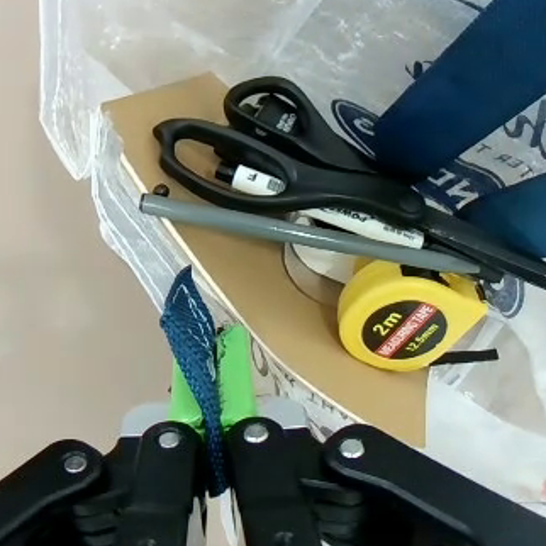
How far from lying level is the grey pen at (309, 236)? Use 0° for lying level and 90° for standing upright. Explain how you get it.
Ends: right (479, 269); left (139, 202)
Axis, left to right (right, down, forward): [0.97, 0.18, 0.18]
Up: [0.18, 0.03, -0.98]
Result: 0 degrees
